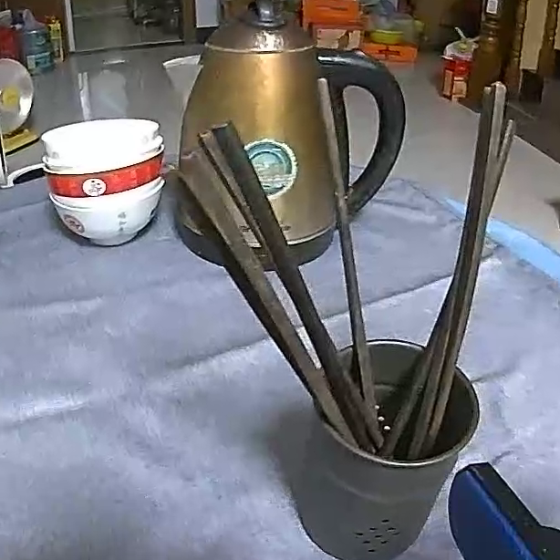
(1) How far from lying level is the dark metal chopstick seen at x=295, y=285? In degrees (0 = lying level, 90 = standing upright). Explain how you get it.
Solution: Ends: lower x=369, y=448; upper x=216, y=126
Axis, upper to lower (right, down, forward): x=0.38, y=0.76, z=0.52
Up: x=0.05, y=-0.81, z=-0.58
Result: 65°
